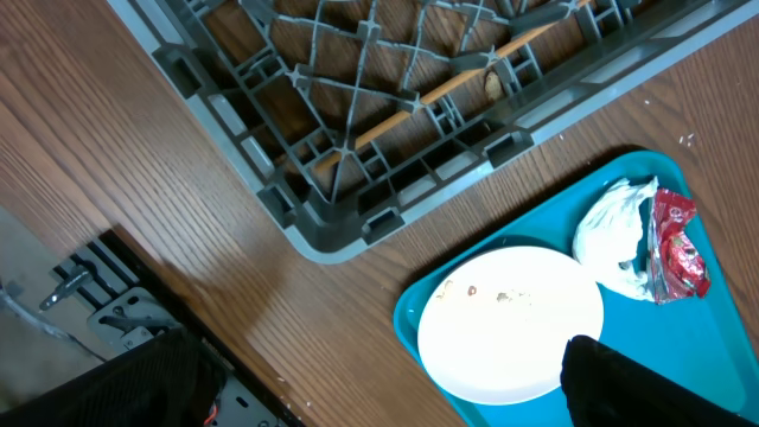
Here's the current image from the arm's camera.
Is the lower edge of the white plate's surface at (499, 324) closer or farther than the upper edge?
farther
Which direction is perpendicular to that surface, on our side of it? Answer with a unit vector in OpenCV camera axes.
(0.04, 0.30, -0.95)
